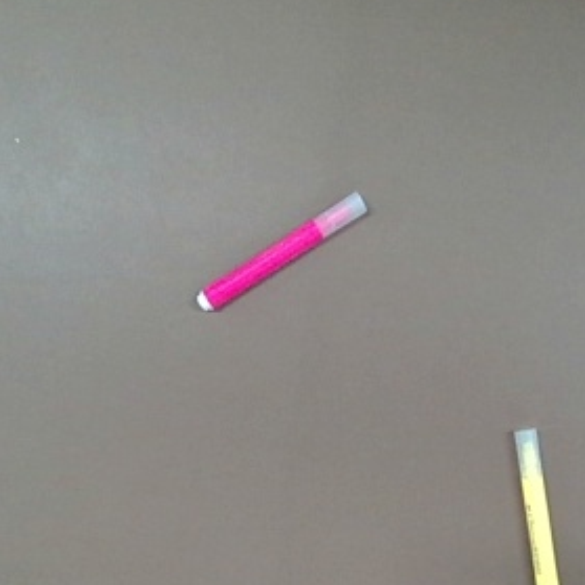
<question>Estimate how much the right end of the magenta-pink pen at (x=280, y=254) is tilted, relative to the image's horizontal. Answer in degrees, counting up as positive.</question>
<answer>33</answer>
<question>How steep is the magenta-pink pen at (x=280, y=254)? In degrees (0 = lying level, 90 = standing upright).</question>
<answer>2 degrees.</answer>
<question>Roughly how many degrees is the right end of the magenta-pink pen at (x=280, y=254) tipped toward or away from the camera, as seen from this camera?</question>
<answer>Away by 2 degrees.</answer>
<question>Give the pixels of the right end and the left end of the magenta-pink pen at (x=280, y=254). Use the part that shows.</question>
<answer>(x=364, y=200) and (x=199, y=306)</answer>
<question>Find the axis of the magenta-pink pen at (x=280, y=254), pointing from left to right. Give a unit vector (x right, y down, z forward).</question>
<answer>(0.85, -0.53, 0.02)</answer>
